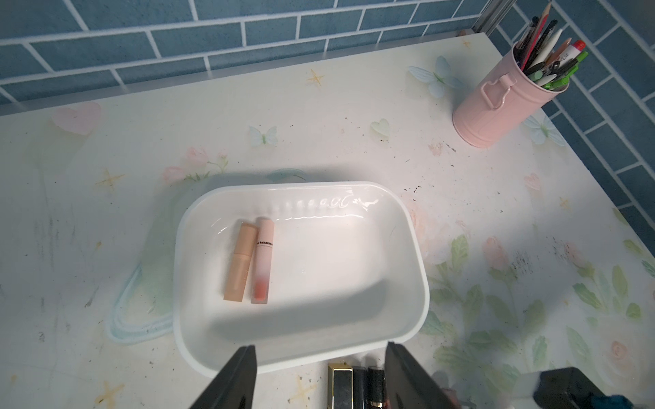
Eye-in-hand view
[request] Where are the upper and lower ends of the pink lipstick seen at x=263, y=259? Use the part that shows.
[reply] x=266, y=218 and x=259, y=303
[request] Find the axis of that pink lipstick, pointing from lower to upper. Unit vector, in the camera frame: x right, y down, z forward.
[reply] [-0.02, -0.91, 0.42]
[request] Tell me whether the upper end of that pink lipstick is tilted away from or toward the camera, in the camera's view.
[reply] Away
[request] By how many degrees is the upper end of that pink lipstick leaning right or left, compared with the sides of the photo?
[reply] 5° right
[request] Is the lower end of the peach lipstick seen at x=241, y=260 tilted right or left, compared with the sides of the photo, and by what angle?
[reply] 13° left
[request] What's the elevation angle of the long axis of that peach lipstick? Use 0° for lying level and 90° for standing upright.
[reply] 3°
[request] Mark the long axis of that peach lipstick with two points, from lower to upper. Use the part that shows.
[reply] x=231, y=301 and x=250, y=223
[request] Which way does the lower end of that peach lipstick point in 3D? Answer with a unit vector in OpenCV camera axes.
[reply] [-0.13, 0.92, -0.37]
